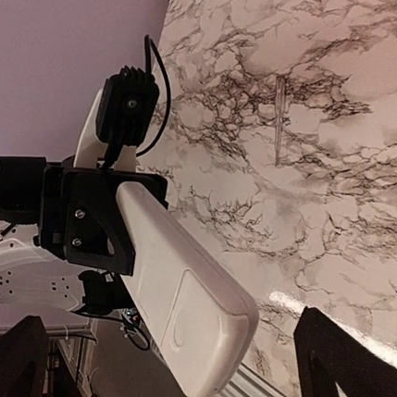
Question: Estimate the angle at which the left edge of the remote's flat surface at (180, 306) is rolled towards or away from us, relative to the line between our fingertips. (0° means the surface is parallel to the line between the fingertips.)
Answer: 62° away from us

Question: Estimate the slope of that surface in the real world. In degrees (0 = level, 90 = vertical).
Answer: 7°

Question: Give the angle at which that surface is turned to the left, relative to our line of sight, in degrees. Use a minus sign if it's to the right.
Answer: 60

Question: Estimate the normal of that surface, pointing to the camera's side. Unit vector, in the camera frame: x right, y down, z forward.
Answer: (-0.83, -0.05, -0.55)

